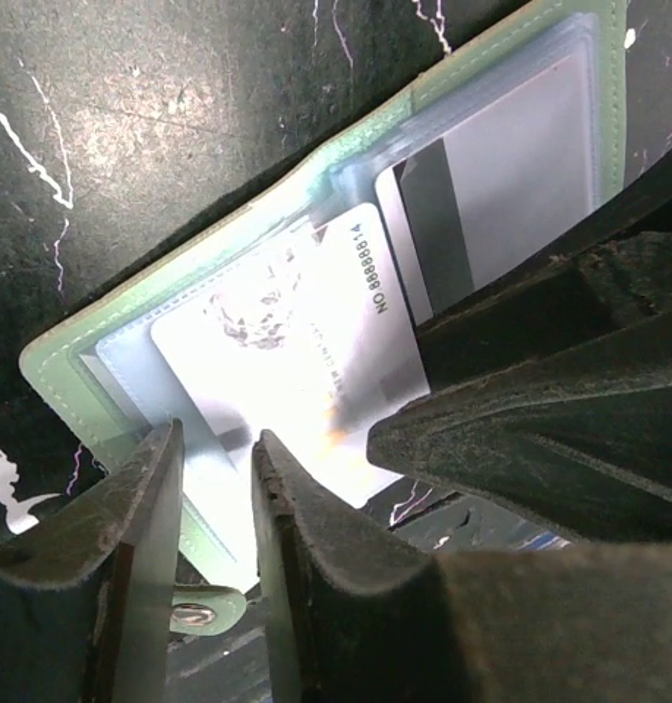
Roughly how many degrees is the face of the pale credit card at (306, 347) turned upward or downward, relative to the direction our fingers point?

Up by 21 deg

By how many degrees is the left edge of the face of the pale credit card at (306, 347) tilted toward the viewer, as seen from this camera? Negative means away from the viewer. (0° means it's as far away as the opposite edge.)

29

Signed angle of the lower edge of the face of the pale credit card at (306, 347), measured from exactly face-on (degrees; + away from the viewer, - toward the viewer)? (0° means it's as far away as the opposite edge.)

30

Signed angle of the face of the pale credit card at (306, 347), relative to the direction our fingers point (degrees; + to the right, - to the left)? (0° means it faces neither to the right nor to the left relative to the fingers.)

20

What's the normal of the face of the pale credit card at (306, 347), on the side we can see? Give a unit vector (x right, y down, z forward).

(0.47, 0.45, -0.76)

